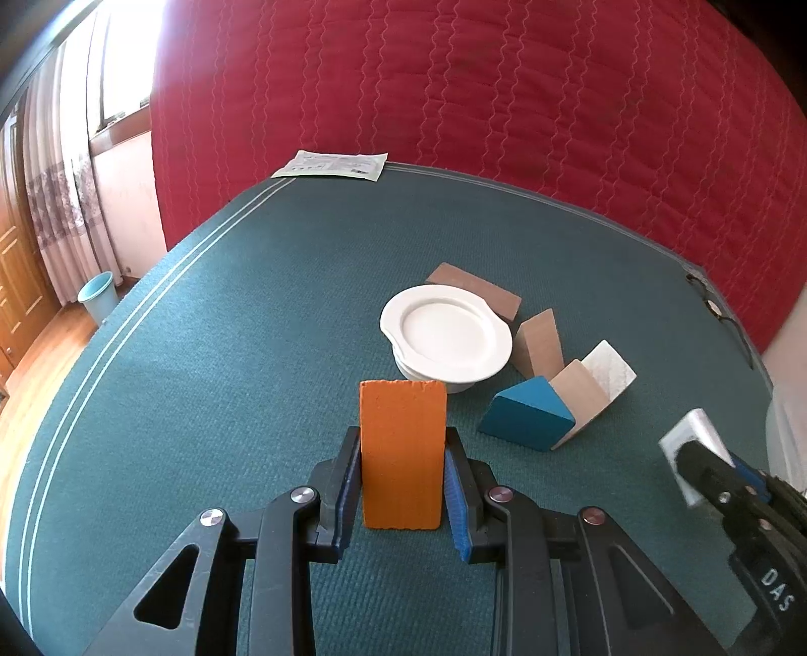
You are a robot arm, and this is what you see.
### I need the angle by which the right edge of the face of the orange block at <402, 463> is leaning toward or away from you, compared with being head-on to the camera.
1° away.

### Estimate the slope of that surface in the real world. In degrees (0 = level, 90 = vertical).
44°.

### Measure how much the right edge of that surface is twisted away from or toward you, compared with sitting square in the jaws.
1° away.

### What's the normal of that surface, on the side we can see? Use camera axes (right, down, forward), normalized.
(0.02, -0.02, -1.00)

